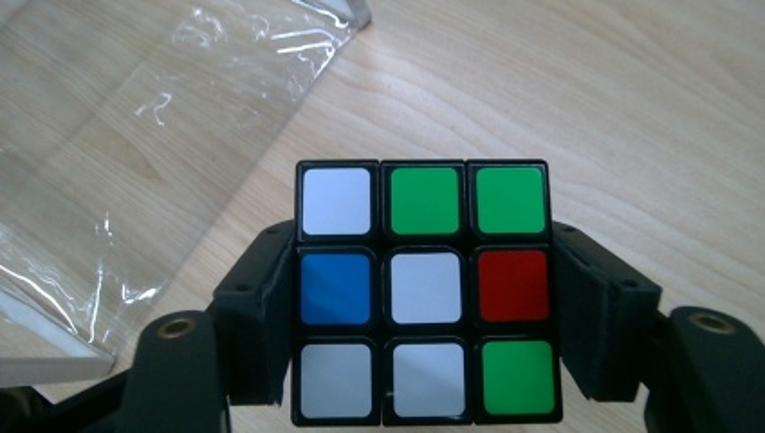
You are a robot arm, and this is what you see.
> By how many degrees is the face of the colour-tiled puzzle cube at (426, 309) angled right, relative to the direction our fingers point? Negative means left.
-1
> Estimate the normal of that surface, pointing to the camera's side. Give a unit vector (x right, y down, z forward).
[-0.01, -0.16, -0.99]
